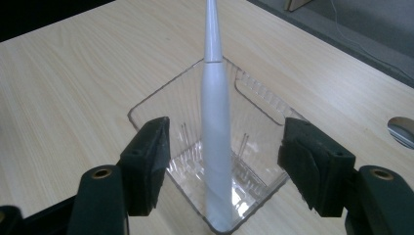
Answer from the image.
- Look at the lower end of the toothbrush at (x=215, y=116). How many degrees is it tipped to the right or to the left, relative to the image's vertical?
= 2° right
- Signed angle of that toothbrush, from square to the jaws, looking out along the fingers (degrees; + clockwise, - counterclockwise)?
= -3
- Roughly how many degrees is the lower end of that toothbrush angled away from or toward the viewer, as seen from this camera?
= 8° away
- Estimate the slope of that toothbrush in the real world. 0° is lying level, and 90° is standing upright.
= 40°
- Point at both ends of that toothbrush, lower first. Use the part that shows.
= (x=219, y=231) and (x=211, y=0)
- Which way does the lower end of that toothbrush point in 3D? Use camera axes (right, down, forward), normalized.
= (0.04, 0.99, 0.11)
